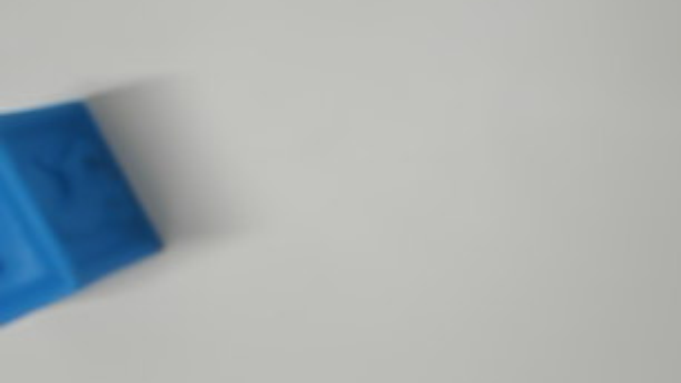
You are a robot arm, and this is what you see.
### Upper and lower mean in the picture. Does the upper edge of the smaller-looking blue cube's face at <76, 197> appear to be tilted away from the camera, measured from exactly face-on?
yes

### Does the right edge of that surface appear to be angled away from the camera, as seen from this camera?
yes

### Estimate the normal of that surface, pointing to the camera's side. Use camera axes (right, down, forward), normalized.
[0.84, -0.41, -0.35]

